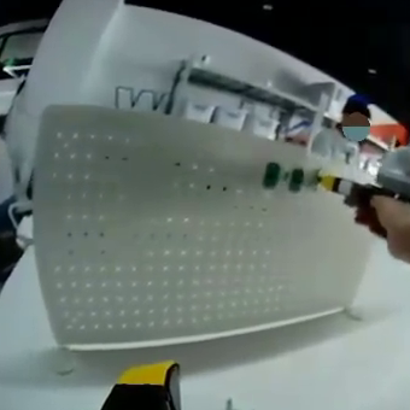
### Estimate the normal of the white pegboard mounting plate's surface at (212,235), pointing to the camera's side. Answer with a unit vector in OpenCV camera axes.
[0.28, 0.25, -0.93]

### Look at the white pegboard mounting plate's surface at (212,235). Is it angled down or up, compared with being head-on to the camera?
down

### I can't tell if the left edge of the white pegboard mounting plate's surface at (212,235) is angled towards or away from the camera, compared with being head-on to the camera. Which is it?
towards the camera

